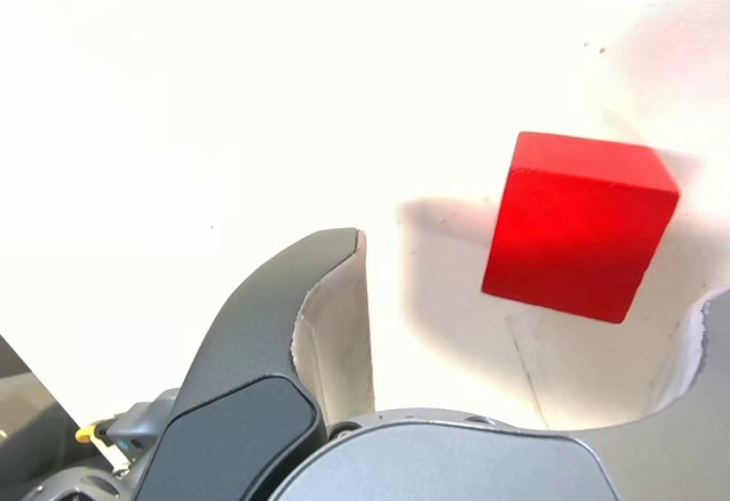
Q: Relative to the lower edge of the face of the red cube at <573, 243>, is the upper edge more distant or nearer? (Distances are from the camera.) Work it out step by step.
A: Normal (right, down, forward): [-0.32, 0.44, -0.84]
Result: Nearer.
